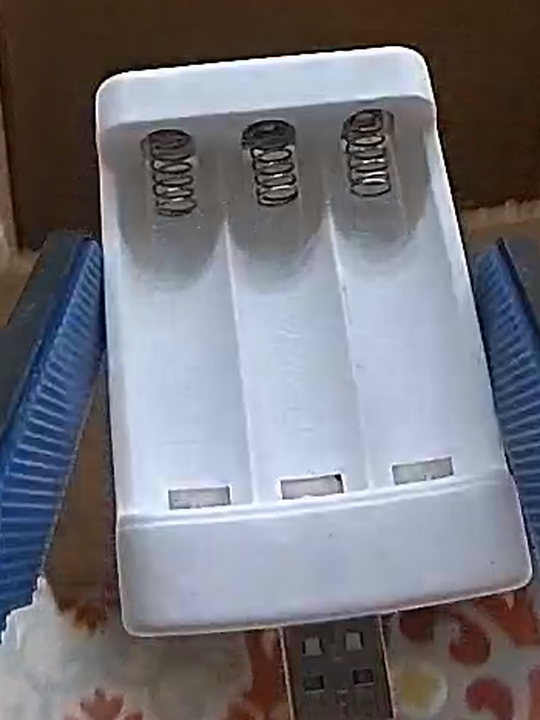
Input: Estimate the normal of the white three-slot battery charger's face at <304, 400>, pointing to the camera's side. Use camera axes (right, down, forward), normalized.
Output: (-0.03, -0.30, -0.95)
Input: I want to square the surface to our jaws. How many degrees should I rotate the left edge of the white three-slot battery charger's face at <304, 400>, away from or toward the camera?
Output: turn it toward the camera by 2 degrees
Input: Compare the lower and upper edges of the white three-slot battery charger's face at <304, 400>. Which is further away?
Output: upper
